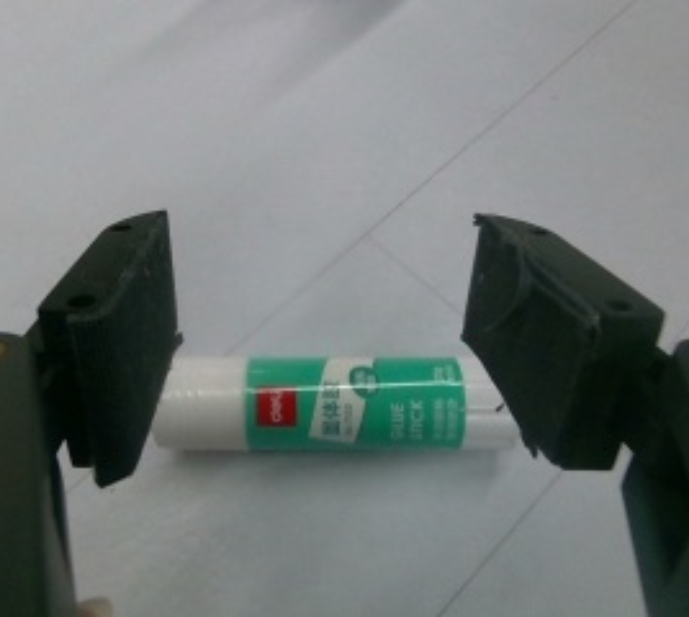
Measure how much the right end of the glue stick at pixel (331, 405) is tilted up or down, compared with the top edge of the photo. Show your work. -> Ends: right (516, 406); left (154, 403)
Result: 1 degree down
